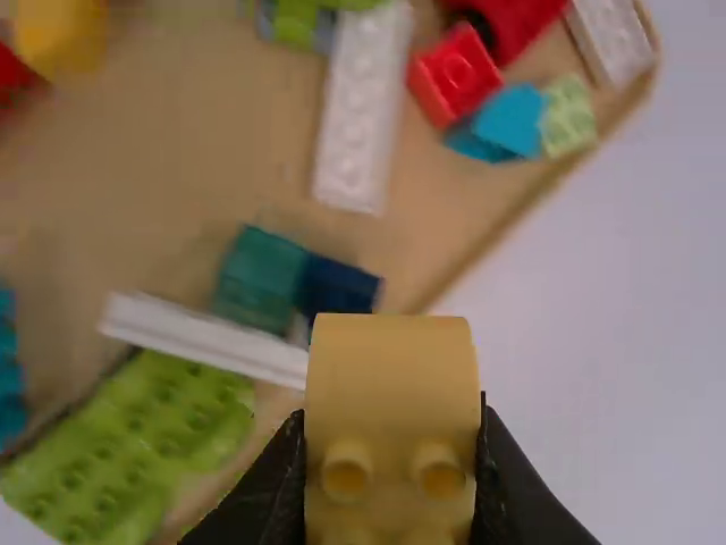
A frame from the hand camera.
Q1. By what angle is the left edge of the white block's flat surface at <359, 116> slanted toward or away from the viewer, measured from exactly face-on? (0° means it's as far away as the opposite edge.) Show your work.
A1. Normal (right, down, forward): (0.18, 0.11, -0.98)
Result: 10 deg toward the viewer

